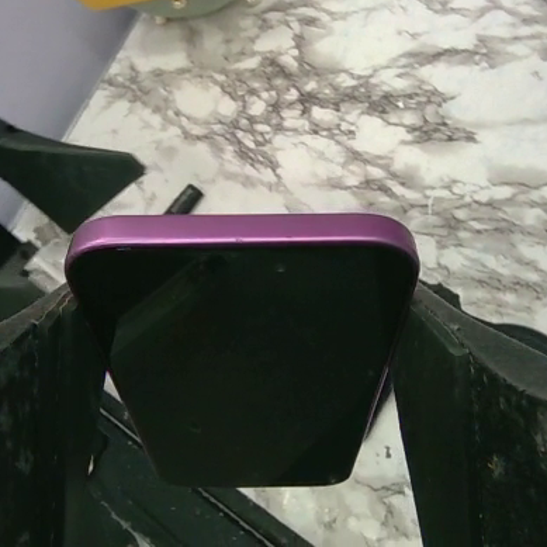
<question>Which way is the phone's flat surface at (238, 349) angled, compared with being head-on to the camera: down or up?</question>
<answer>down</answer>
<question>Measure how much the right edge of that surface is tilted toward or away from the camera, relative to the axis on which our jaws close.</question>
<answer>0°</answer>
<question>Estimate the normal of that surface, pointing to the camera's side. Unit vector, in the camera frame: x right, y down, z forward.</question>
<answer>x=0.01, y=0.76, z=-0.65</answer>
